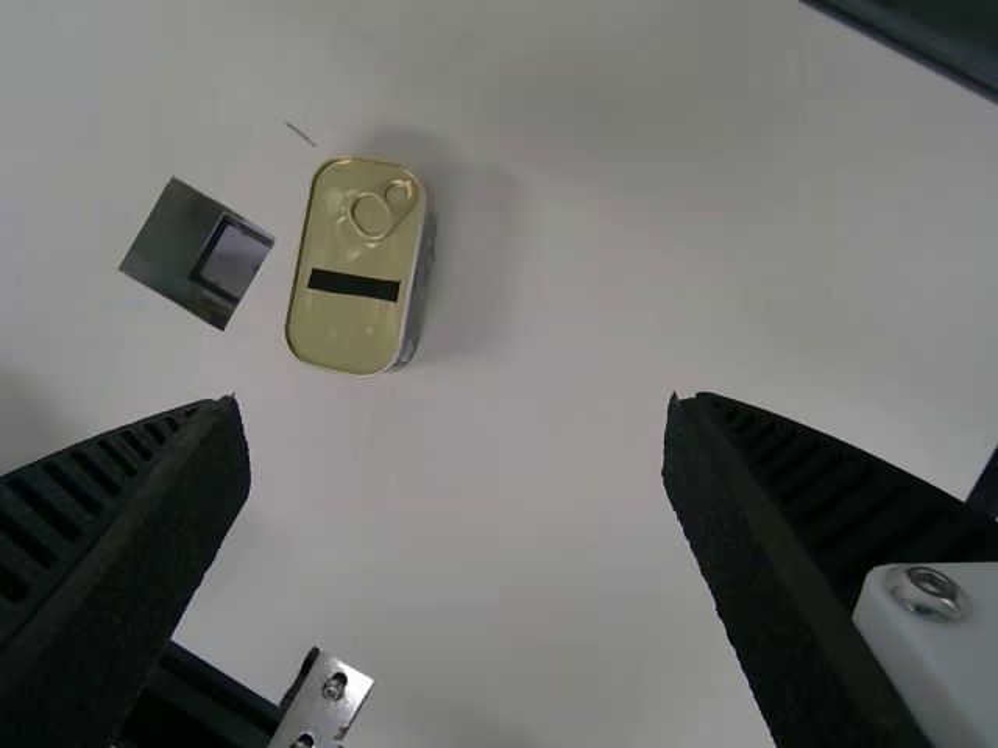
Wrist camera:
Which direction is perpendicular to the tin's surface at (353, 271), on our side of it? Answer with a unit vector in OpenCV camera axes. (-0.05, -0.06, -1.00)
